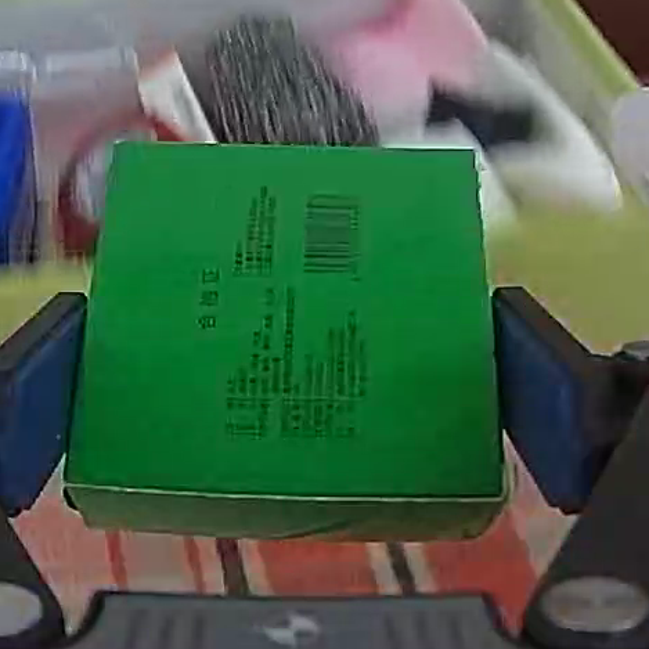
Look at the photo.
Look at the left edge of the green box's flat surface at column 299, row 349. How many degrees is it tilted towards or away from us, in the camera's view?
away by 1 deg

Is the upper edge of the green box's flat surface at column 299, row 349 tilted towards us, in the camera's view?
no

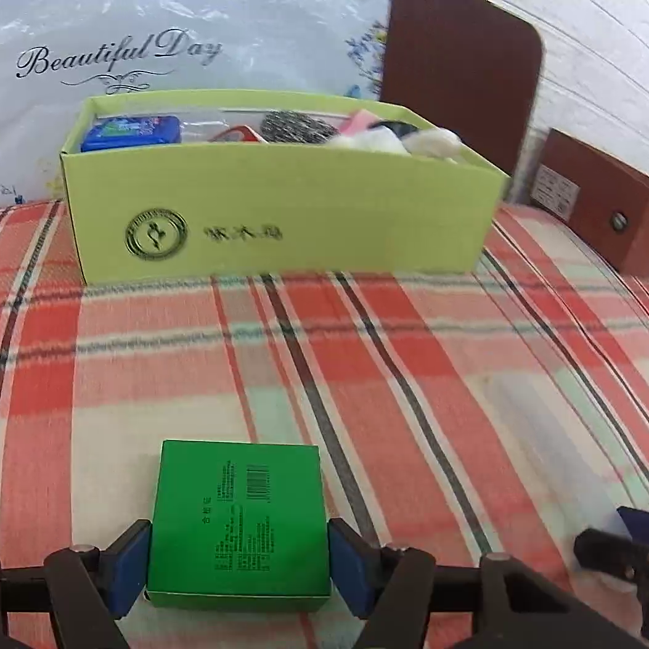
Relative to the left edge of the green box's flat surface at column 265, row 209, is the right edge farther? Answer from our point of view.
yes

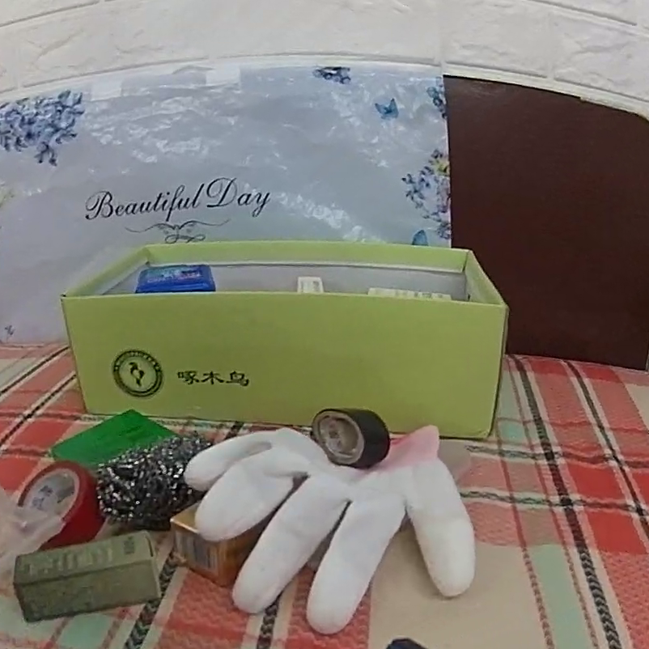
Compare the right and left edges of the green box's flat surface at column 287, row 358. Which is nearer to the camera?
right

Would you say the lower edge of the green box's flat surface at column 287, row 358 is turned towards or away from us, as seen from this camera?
away

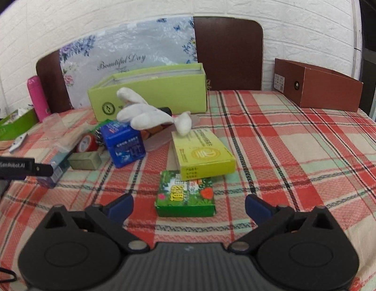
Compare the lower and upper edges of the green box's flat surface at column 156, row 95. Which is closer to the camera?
upper

